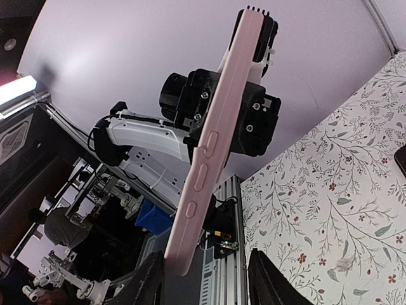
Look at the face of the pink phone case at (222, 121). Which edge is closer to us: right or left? The left edge.
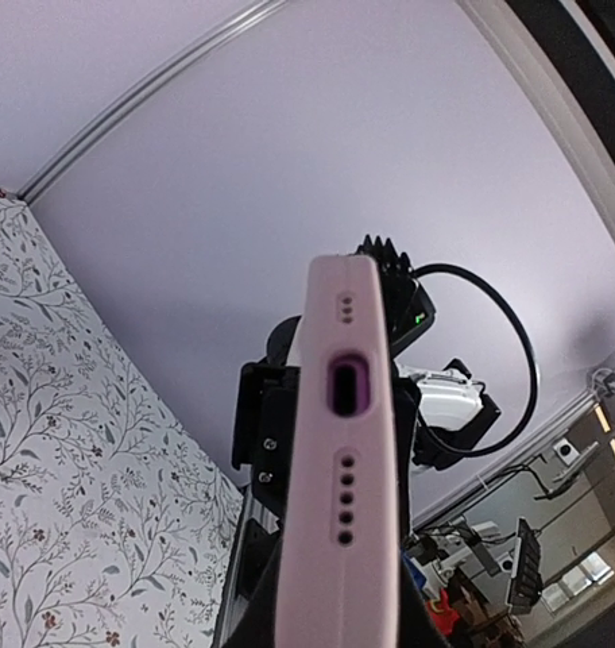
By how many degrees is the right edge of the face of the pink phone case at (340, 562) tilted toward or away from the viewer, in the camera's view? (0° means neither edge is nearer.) 0°.
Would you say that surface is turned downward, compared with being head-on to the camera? No.
